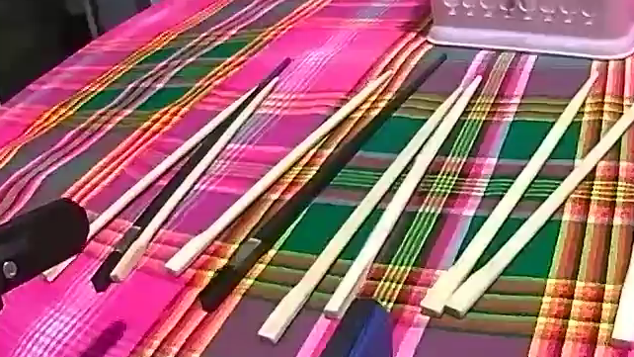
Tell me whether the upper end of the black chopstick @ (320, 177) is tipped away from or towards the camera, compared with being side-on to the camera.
Away
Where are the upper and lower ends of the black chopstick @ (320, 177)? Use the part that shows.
(446, 53) and (201, 306)
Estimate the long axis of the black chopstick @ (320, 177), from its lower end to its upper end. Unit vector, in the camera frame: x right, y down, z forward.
x=0.55, y=-0.55, z=0.62
